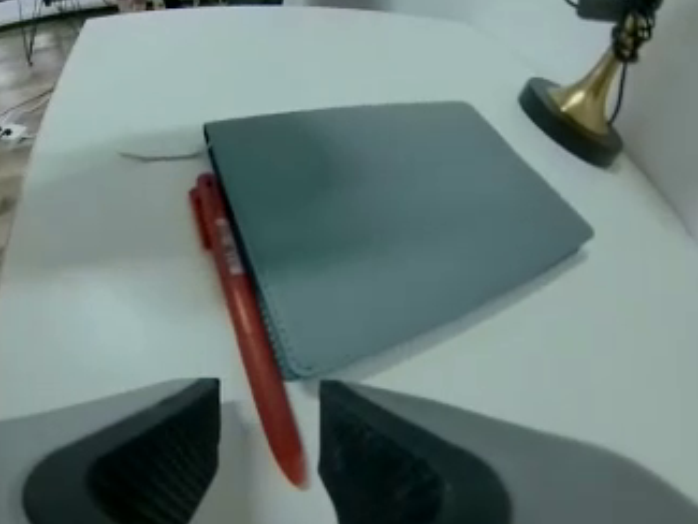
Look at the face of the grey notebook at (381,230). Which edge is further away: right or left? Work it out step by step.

Normal (right, down, forward): x=0.27, y=-0.50, z=-0.82
Result: the right edge

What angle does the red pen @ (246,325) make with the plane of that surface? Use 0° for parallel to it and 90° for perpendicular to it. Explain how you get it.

Ends: upper (198,175); lower (304,486)
Axis, lower to upper (right, down, forward): x=-0.45, y=-0.82, z=0.35
Other normal: x=0.27, y=-0.50, z=-0.82
Result: 0 degrees

